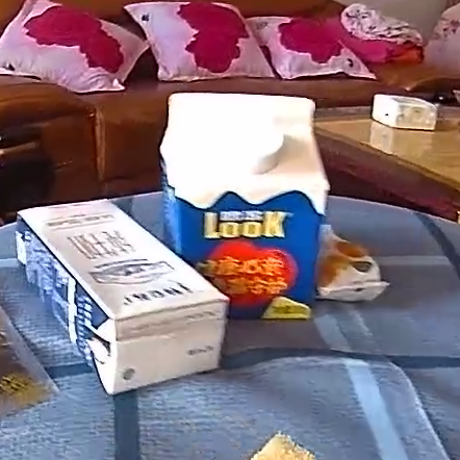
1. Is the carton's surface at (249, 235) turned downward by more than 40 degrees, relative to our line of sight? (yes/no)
No
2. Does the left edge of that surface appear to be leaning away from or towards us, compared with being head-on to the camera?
Towards us
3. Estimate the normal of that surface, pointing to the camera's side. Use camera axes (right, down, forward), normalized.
[0.20, 0.36, -0.91]
